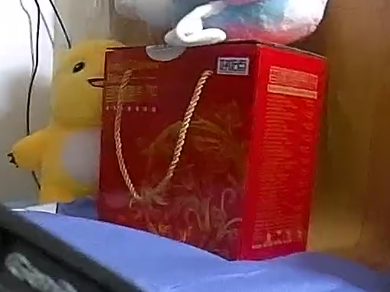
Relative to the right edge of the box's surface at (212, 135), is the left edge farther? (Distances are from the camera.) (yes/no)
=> yes
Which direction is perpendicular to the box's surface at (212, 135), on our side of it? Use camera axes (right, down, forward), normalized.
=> (-0.69, 0.01, -0.73)
